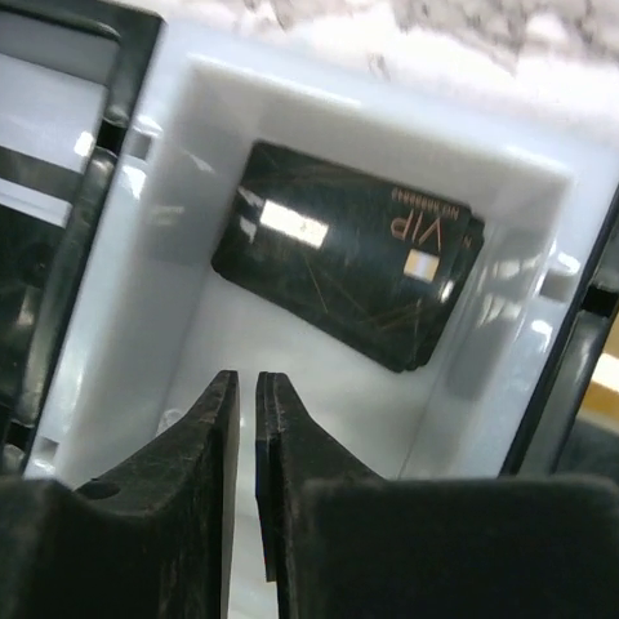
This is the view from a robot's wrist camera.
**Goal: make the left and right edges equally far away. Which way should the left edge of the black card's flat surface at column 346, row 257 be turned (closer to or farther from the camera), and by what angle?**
Turn it 4° closer to the camera.

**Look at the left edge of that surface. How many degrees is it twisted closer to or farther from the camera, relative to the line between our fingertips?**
12° farther from the camera.

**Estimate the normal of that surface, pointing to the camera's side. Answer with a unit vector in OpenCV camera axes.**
(-0.14, 0.08, -0.99)

